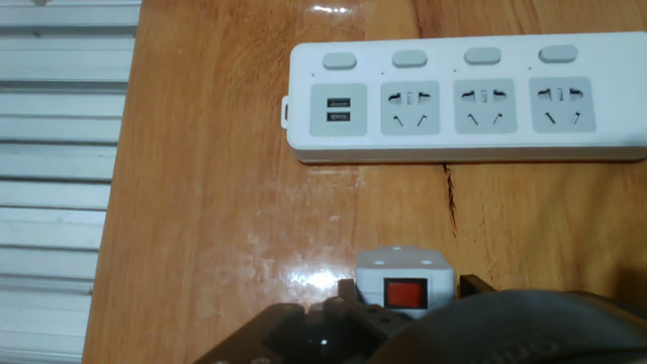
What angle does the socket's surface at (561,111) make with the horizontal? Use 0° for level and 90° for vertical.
1 deg
